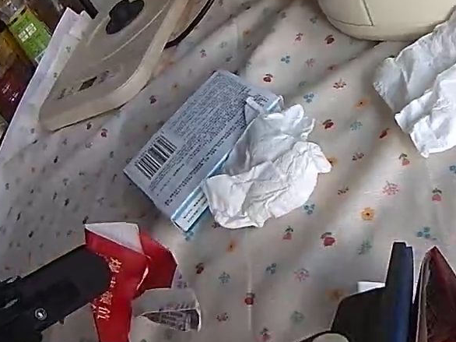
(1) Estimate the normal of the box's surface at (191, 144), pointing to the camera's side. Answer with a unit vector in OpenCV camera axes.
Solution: x=-0.40, y=-0.51, z=-0.76
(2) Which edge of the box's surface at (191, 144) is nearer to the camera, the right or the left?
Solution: Right
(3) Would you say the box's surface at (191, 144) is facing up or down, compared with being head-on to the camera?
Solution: Up
